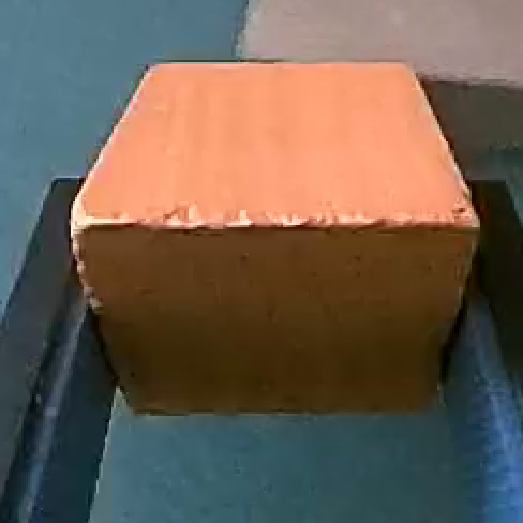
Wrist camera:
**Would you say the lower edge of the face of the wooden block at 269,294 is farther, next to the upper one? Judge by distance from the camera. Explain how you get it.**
Normal (right, down, forward): [-0.01, 0.71, -0.70]
Result: yes

